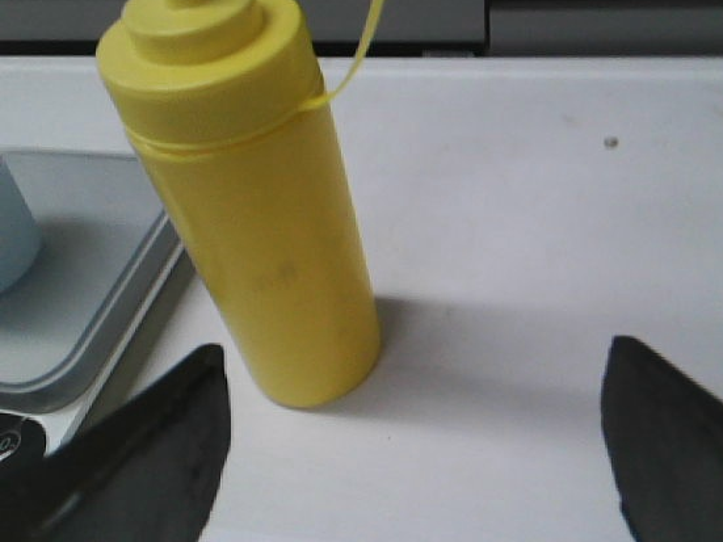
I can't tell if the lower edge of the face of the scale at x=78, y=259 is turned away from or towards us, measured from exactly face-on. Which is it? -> towards
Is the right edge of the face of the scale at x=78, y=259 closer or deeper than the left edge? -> closer
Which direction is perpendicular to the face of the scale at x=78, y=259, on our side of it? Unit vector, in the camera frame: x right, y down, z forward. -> [-0.16, -0.63, -0.76]
